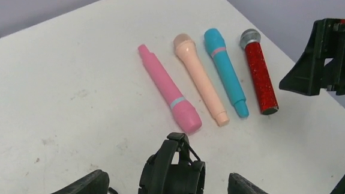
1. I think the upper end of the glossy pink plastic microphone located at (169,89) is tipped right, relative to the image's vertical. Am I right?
no
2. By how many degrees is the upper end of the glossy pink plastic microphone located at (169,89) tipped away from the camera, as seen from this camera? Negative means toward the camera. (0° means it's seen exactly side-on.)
32
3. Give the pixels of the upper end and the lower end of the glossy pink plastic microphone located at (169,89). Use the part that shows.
(140,45) and (195,131)
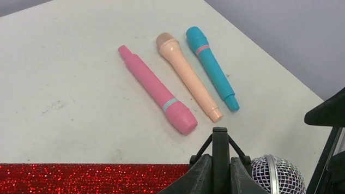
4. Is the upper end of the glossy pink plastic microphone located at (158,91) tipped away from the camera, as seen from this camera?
yes
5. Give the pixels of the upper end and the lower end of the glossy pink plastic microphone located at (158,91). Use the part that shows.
(120,46) and (192,131)
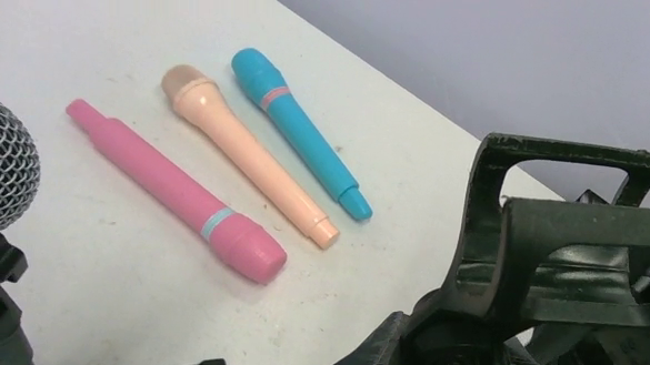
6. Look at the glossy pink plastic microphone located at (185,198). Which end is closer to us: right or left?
right
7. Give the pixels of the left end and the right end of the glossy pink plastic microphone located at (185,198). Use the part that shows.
(71,103) and (276,274)
